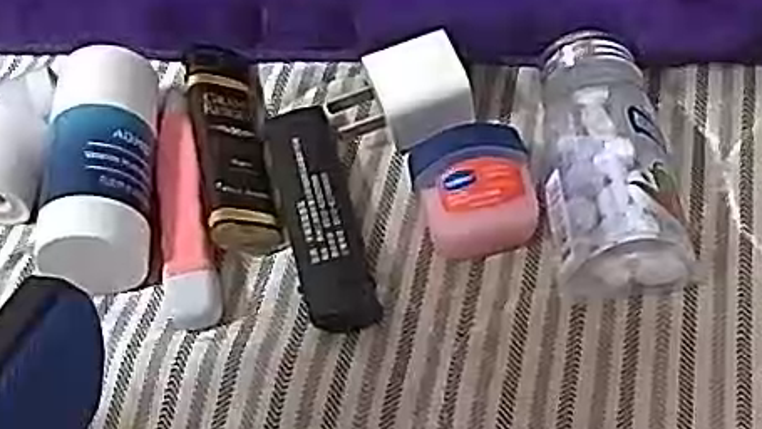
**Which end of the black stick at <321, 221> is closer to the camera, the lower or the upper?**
Lower

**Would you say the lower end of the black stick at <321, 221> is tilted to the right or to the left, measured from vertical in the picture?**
Right

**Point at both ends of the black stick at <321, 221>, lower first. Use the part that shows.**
<353, 333> and <291, 108>

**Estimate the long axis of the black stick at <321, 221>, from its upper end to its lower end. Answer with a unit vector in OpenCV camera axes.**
x=0.25, y=0.79, z=-0.57

